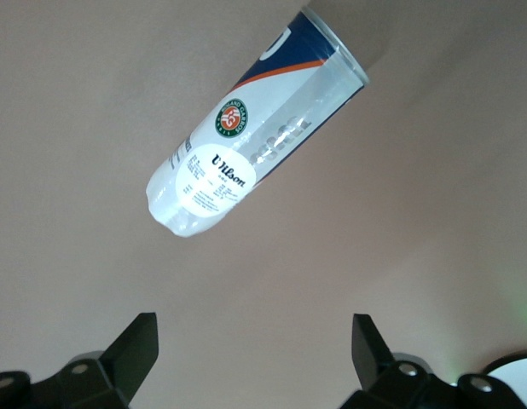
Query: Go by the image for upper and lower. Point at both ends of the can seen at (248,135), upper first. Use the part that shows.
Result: (339,39) and (163,225)
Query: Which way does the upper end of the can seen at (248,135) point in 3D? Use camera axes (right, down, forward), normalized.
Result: (0.68, -0.63, -0.38)
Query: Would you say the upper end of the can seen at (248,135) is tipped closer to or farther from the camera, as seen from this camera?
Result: closer
